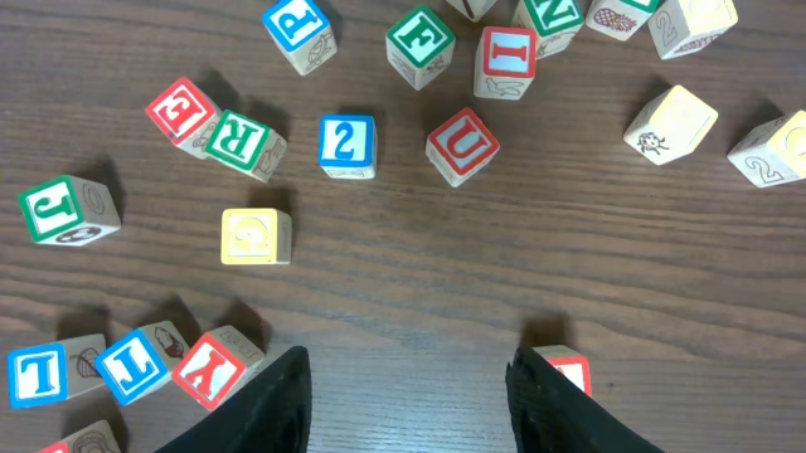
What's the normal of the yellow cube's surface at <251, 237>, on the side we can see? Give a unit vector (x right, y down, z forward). (-0.01, -0.08, -1.00)
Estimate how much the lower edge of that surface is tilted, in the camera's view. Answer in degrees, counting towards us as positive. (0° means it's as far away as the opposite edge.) 3
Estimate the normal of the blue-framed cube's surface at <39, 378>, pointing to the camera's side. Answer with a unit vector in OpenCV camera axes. (-0.02, -0.09, -1.00)
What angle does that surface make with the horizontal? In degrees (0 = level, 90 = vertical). 1°
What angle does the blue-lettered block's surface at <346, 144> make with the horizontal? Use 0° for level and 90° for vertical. 1°
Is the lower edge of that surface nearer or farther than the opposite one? nearer
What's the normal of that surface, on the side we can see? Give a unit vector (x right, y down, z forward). (-0.01, -0.10, -0.99)
